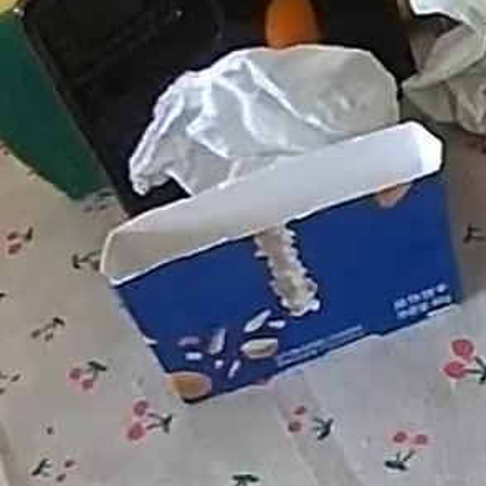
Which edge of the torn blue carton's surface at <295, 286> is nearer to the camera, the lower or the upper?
the upper edge
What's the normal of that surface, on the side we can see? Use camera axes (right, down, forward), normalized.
x=0.20, y=0.66, z=-0.73
